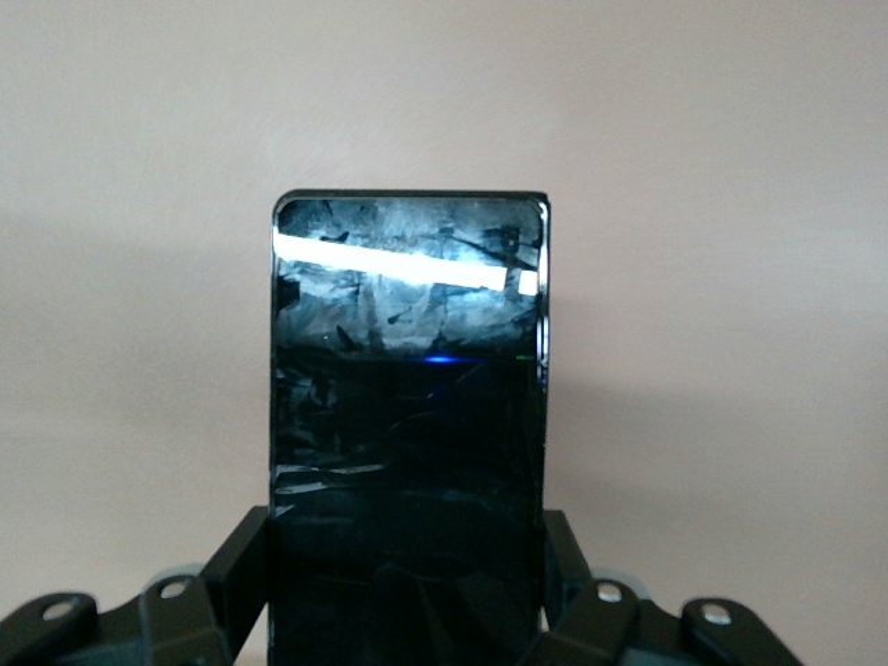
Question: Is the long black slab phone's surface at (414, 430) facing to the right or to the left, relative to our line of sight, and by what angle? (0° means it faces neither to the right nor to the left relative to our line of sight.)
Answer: left by 5°

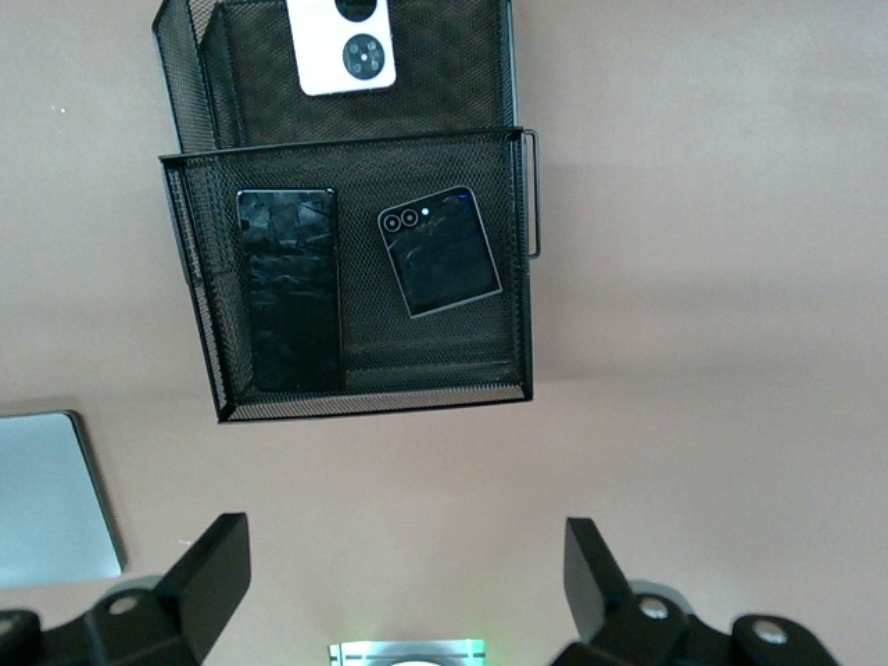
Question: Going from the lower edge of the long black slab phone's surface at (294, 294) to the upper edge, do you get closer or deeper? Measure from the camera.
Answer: closer

